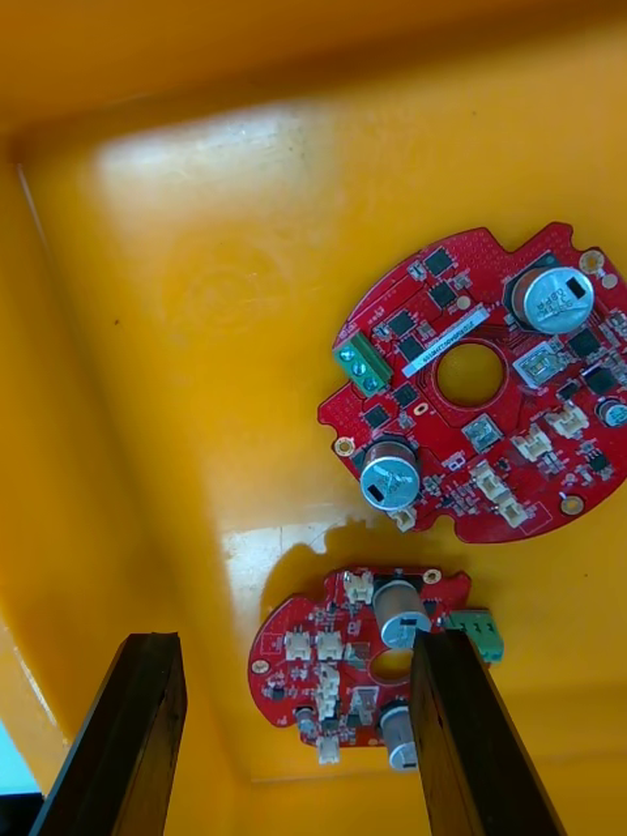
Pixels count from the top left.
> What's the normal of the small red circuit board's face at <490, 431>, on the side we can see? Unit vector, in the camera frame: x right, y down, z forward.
x=-0.15, y=0.27, z=-0.95
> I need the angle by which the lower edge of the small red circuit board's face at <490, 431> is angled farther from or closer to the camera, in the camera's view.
17 degrees farther from the camera.
